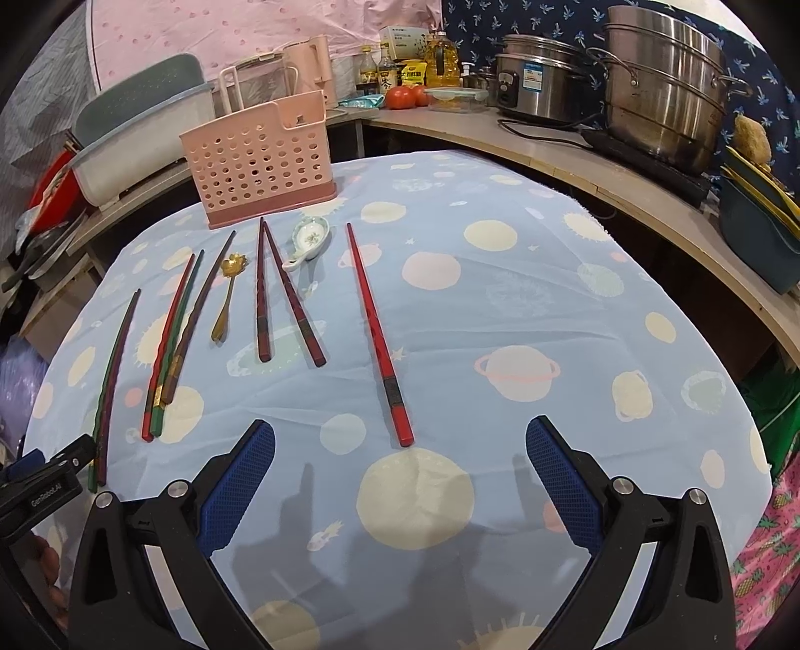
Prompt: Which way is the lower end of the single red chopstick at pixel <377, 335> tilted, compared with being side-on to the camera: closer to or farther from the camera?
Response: Closer to the camera

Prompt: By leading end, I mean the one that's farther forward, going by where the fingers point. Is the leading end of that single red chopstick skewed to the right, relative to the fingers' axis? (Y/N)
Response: N

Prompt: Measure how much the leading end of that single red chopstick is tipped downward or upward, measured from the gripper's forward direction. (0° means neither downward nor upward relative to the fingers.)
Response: Upward by 32°

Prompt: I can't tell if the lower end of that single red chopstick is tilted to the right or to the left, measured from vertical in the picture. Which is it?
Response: To the right

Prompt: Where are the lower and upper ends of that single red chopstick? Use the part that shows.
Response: <408, 447> and <348, 223>

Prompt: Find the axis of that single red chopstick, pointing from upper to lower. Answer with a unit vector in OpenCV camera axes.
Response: (0.24, 0.68, -0.69)

